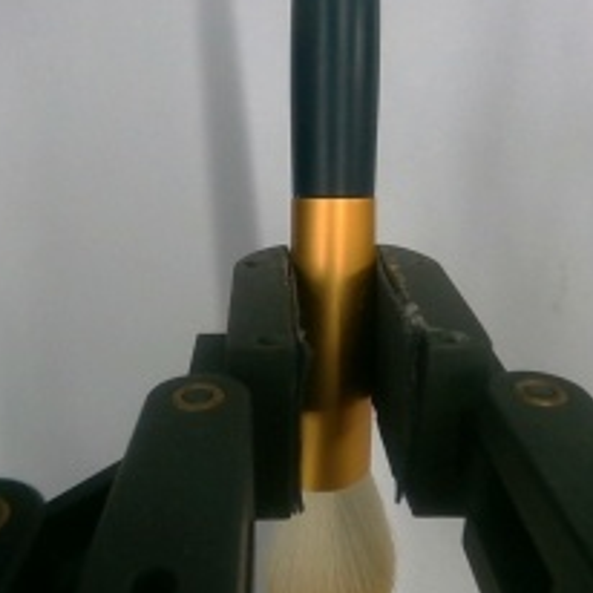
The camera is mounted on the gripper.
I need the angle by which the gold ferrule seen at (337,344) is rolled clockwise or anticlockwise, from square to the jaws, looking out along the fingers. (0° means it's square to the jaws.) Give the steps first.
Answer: Ends: upper (336,199); lower (337,491)
Axis, lower to upper (right, down, forward): x=-0.02, y=-0.97, z=-0.24
Fingers: x=-0.02, y=-0.26, z=0.97
Result: anticlockwise by 2°
